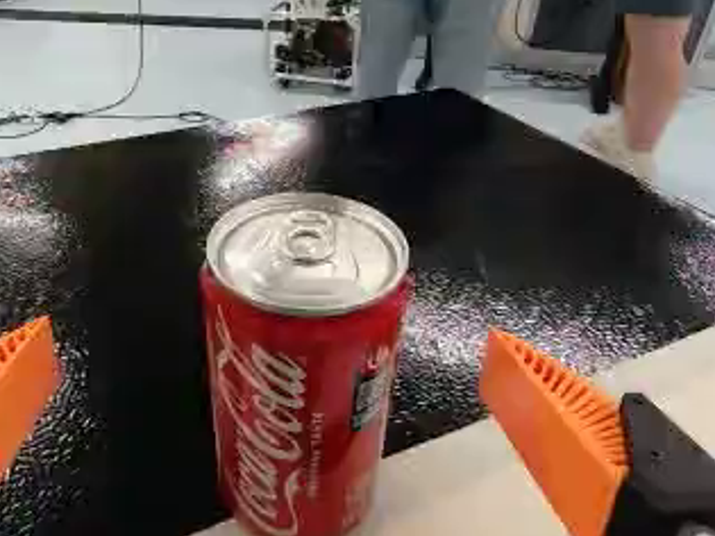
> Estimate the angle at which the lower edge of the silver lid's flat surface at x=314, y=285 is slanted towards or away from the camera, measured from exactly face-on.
towards the camera by 47°
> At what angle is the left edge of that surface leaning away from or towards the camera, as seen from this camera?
towards the camera by 4°
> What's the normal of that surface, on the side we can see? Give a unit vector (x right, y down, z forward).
x=0.10, y=-0.75, z=-0.66
